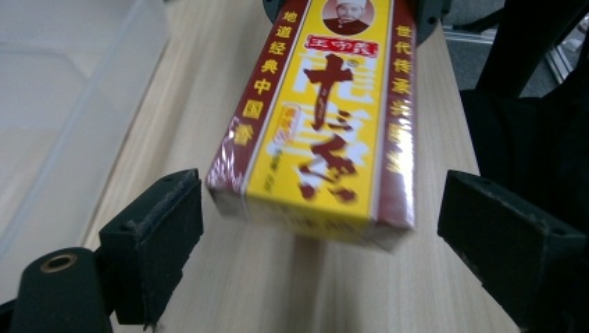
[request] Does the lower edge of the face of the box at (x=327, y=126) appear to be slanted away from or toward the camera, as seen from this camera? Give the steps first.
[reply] Normal (right, down, forward): (-0.04, -0.47, -0.88)
Result: toward the camera
